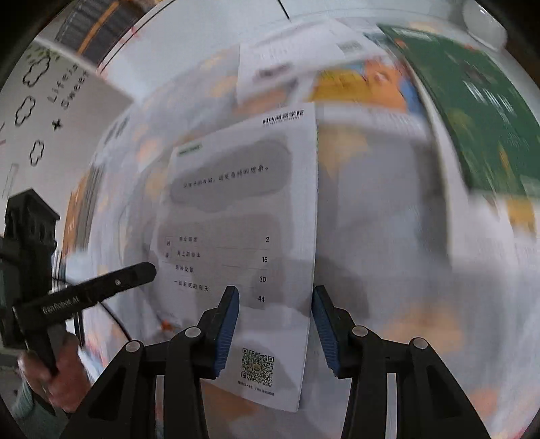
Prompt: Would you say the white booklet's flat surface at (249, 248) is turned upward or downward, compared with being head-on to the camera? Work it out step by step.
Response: Normal (right, down, forward): [-0.46, -0.24, -0.86]
Result: up

